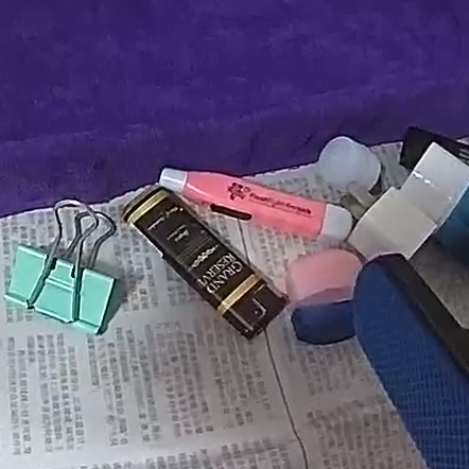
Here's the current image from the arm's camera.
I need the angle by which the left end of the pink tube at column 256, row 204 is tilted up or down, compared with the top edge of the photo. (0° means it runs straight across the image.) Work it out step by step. Ends: left column 161, row 175; right column 351, row 232
Result: Up by 17 degrees
